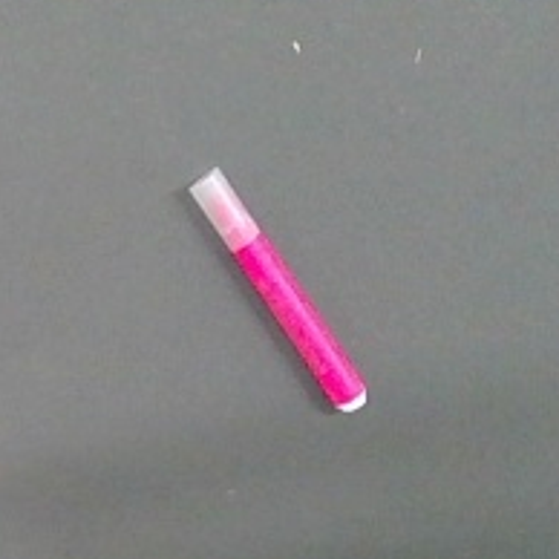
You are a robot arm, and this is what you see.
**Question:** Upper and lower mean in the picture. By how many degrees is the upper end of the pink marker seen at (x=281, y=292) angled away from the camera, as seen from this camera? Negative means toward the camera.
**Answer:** -14

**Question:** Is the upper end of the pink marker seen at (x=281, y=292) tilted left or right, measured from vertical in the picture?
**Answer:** left

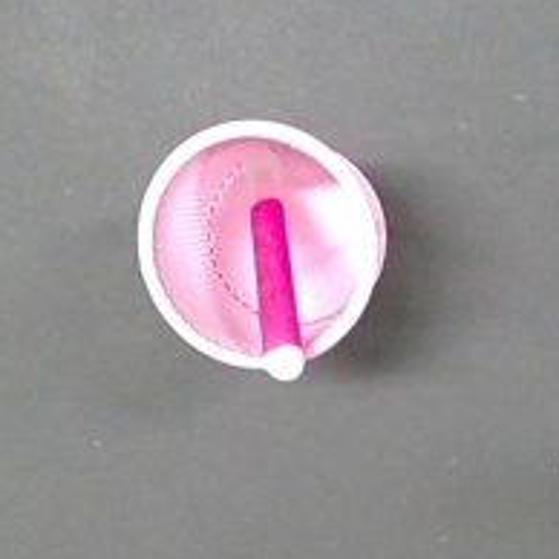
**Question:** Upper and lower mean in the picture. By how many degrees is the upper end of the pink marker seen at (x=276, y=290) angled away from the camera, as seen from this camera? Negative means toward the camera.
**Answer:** 48

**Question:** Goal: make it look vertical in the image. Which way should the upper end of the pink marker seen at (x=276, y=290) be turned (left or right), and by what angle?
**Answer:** turn it right by 6 degrees

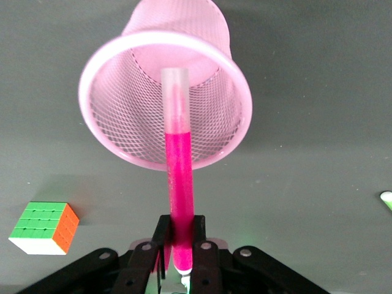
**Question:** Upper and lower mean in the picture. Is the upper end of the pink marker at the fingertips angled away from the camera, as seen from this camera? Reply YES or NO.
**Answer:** NO

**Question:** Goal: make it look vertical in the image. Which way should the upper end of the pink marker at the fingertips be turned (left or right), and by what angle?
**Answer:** turn it right by 3 degrees

